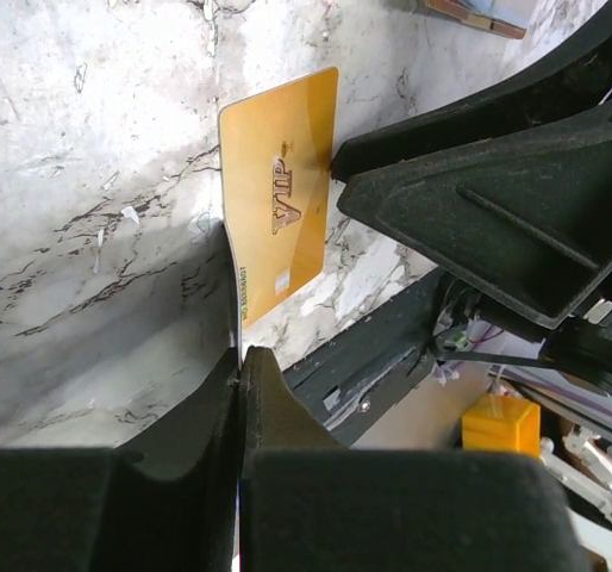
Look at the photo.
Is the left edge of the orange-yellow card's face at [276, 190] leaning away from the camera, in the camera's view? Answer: No.
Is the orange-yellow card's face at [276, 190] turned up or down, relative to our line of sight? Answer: Down.
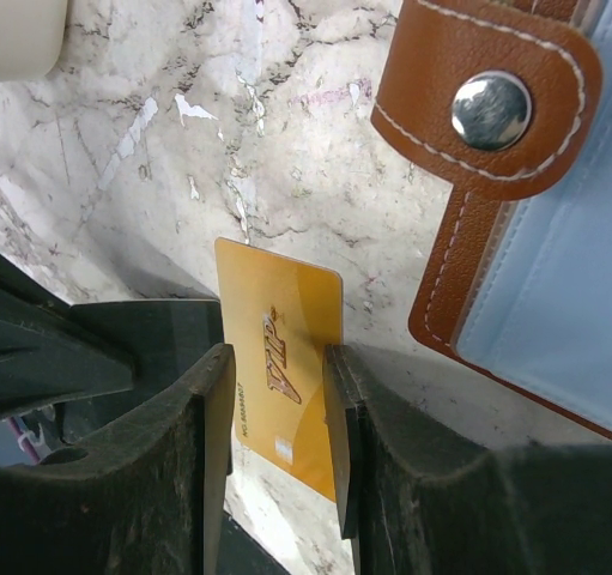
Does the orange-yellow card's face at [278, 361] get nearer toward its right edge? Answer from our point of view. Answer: Yes.
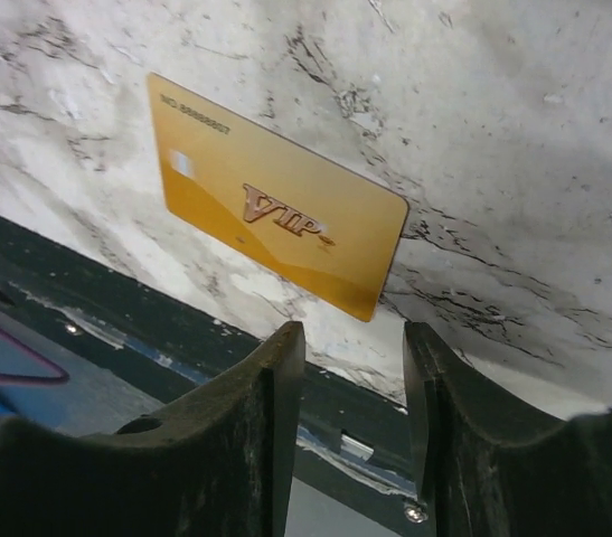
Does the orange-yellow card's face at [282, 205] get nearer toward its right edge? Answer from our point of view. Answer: Yes.
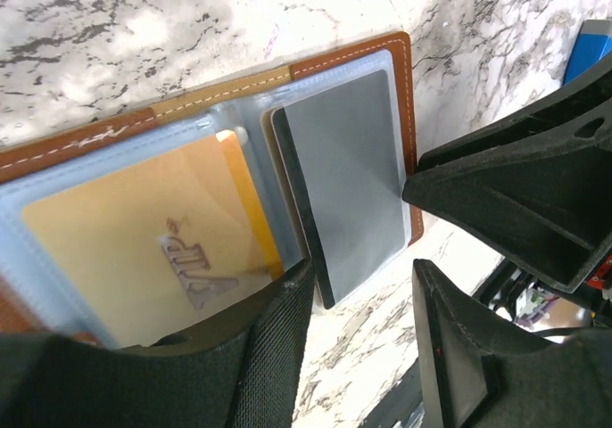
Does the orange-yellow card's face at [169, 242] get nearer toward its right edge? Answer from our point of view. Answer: No.
